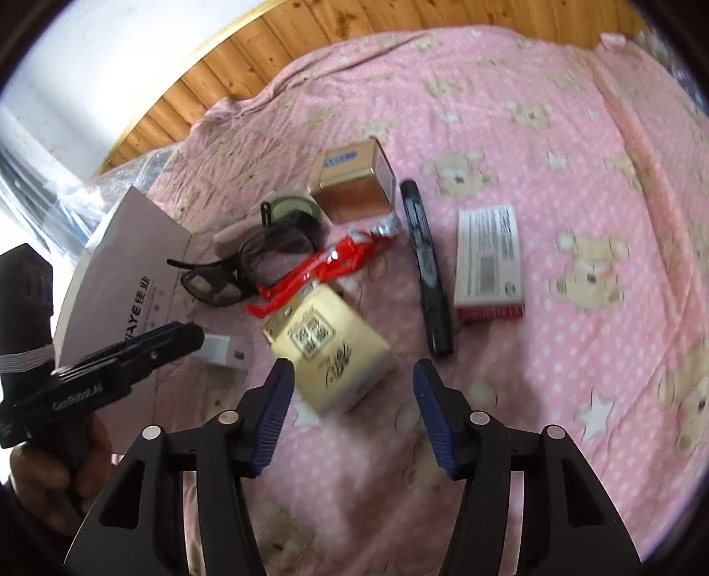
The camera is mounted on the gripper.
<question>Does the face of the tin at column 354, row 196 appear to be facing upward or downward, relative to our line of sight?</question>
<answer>downward</answer>
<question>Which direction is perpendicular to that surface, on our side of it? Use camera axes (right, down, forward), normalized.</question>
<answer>x=-0.09, y=0.87, z=-0.48</answer>
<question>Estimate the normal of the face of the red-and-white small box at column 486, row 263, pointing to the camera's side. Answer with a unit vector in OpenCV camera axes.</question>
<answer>x=-0.55, y=-0.52, z=-0.66</answer>
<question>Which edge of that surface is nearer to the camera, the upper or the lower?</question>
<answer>the lower edge</answer>
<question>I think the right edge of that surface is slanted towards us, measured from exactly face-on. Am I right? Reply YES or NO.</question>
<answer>YES</answer>
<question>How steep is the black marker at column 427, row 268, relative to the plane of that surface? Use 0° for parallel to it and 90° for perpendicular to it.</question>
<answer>10°</answer>
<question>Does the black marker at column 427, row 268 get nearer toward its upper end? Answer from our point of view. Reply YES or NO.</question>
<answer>NO</answer>
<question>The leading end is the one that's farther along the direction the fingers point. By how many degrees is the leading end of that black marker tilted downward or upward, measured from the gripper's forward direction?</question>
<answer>upward by 48°</answer>
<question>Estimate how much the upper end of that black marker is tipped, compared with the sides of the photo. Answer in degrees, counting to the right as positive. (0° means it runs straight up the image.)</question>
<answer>-12</answer>
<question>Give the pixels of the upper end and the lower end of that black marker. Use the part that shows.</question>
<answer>column 405, row 180 and column 443, row 357</answer>
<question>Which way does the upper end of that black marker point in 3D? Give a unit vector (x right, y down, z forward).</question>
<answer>x=-0.05, y=-0.88, z=0.48</answer>
